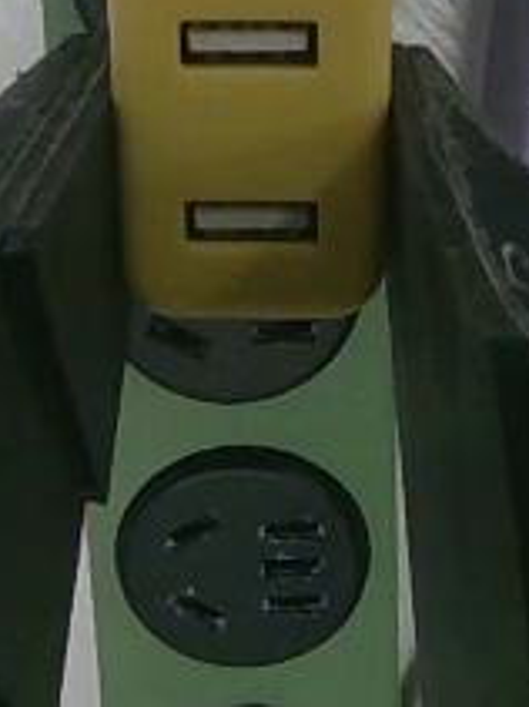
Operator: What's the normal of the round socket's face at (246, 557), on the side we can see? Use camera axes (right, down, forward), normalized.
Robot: [-0.01, 0.53, -0.85]
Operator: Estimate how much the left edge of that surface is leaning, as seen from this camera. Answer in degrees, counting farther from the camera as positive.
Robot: 1
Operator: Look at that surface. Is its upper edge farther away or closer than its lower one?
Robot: Closer.
